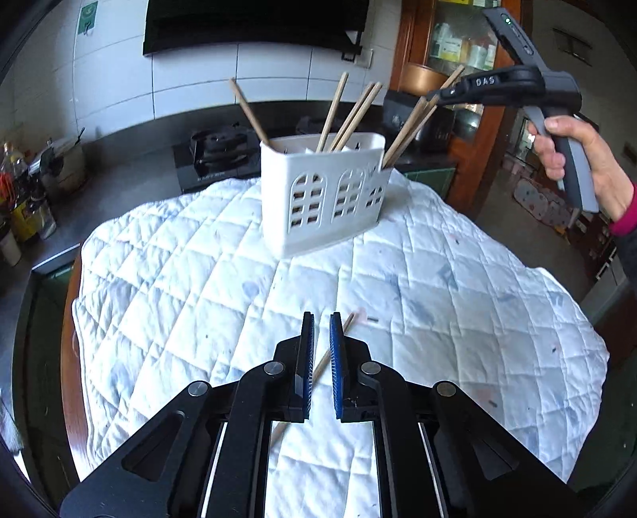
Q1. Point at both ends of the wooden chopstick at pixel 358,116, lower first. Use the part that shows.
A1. 337,151 and 380,83

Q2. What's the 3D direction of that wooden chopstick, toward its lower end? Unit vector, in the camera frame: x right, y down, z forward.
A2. [-0.48, 0.73, 0.48]

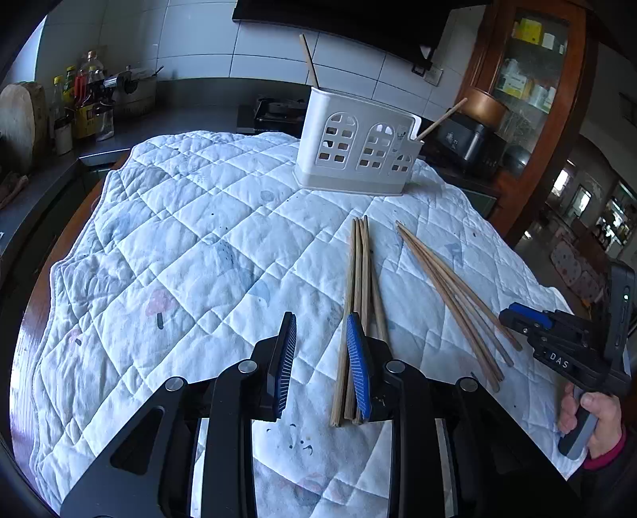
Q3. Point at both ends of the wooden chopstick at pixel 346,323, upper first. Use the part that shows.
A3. 354,218 and 335,426

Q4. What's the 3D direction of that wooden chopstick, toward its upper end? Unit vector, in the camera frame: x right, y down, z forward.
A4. [0.15, -0.66, 0.74]

